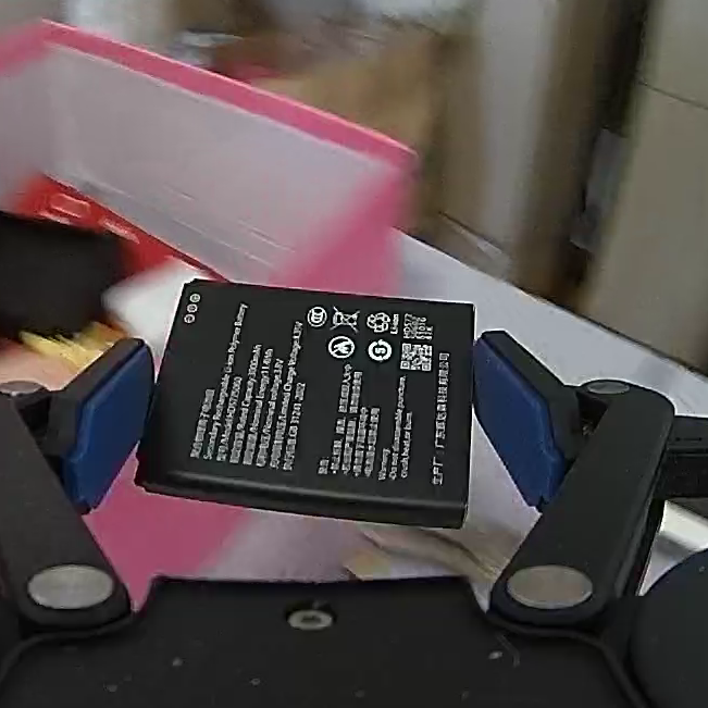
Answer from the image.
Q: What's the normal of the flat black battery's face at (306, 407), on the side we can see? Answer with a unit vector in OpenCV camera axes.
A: x=0.03, y=-0.51, z=-0.86
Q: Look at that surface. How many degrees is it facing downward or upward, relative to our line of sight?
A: Up by 27°.
